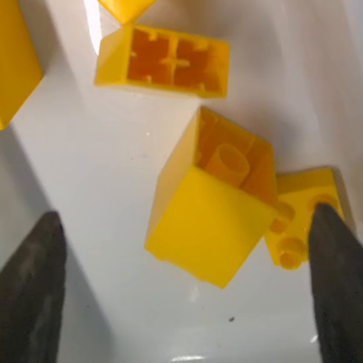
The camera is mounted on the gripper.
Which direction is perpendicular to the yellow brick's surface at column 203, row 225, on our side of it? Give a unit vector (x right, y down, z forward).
[-0.09, 0.64, -0.77]

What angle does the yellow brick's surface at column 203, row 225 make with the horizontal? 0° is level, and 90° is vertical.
1°

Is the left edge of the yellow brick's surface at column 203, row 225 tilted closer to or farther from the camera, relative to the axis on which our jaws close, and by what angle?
6° farther from the camera

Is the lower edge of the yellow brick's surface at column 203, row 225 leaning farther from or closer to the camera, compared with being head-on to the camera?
Farther from the camera

